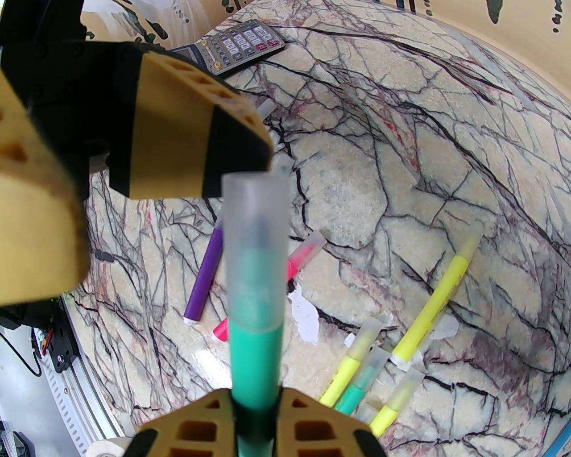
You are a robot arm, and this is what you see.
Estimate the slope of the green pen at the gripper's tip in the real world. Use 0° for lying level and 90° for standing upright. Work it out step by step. Ends: upper column 257, row 173; lower column 256, row 456
Axis, lower to upper (right, down, forward): [0.03, -0.97, -0.25]
Up: [-0.30, -0.36, -0.88]
Result: 34 deg
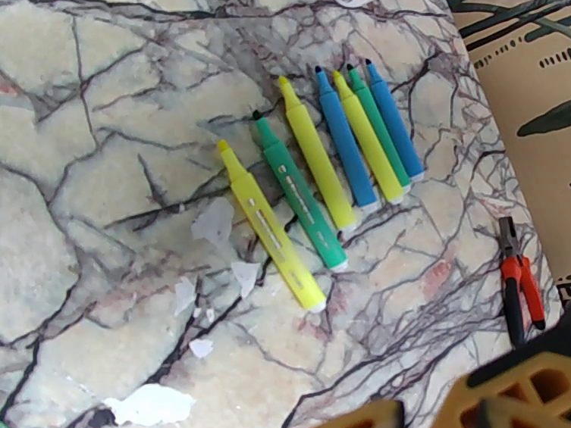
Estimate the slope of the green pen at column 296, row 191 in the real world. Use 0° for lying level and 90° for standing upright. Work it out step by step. Ends: lower column 340, row 270; upper column 256, row 110
Axis, upper to lower (right, down, forward): [0.48, 0.87, 0.15]
Up: [0.66, -0.25, -0.71]
Result: 0 deg
